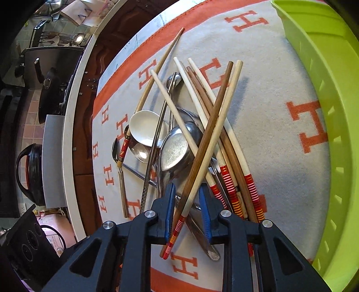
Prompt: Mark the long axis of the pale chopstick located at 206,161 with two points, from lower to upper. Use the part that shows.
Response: 163,258 and 240,60

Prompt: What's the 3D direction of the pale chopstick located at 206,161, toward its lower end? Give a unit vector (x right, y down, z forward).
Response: (-0.31, 0.93, 0.17)

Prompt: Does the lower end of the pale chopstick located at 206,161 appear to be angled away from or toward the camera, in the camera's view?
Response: away

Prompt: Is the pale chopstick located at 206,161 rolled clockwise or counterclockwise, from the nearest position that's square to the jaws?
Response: clockwise

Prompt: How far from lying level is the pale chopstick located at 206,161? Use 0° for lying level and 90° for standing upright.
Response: 0°

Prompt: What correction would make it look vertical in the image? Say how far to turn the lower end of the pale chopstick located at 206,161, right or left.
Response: turn it right by 21°

